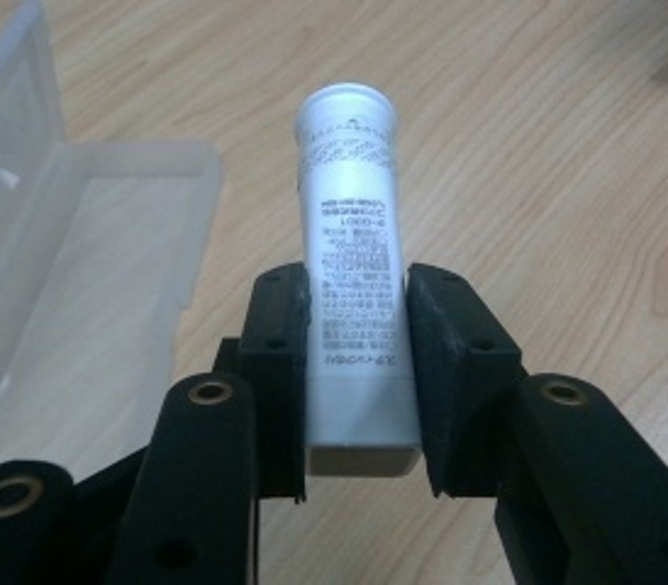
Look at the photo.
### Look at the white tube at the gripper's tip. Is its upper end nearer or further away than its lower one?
further away

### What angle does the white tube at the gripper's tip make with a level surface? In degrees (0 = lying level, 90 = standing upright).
7 deg

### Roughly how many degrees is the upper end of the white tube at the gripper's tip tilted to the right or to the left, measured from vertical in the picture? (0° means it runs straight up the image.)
left by 5 deg

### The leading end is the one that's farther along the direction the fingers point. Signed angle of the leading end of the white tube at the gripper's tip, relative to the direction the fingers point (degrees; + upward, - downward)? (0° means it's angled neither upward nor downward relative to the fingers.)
48

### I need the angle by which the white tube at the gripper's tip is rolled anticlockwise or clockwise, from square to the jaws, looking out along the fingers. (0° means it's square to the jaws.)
anticlockwise by 3 deg

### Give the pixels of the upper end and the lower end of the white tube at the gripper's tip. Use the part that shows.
(338,84) and (370,475)

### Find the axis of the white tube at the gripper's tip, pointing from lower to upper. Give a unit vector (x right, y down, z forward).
x=-0.06, y=-0.91, z=0.42

